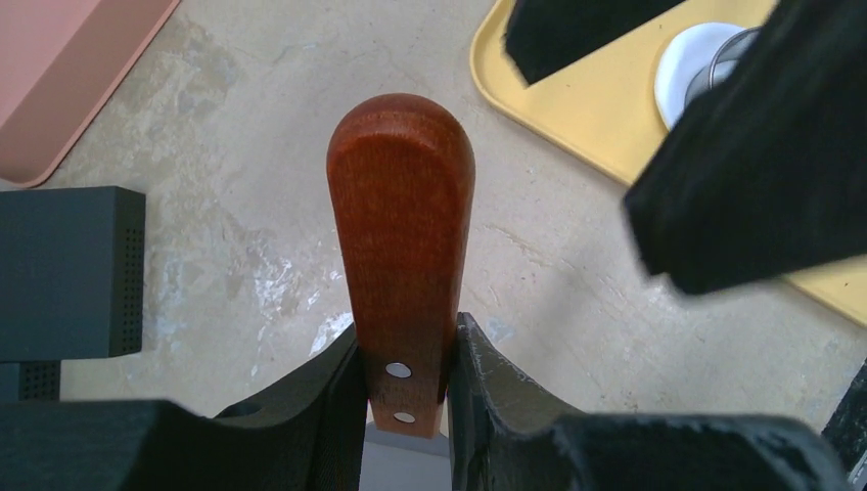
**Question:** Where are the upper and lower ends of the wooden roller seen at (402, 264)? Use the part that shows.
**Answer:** (399, 94) and (406, 439)

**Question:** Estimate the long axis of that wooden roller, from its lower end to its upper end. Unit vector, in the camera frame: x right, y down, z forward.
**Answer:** (0.03, -0.72, -0.70)

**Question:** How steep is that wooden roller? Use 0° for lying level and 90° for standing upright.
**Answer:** 49°

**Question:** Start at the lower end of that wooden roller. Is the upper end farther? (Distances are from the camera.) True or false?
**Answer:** false

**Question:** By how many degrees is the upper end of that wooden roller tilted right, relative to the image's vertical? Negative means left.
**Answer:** -1

